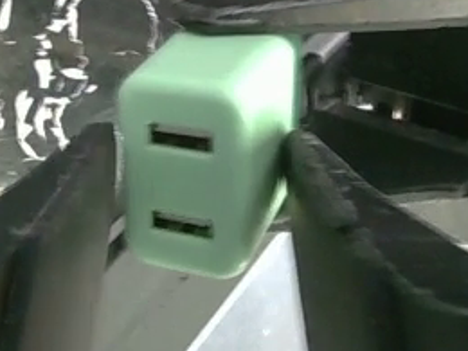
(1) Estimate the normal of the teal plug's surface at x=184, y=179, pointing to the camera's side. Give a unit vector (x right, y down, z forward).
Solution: x=-0.31, y=0.45, z=-0.84
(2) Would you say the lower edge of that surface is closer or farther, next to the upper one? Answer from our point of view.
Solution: Farther.
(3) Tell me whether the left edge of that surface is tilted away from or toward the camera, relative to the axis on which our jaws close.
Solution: Away.
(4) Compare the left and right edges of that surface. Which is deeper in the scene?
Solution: Left.
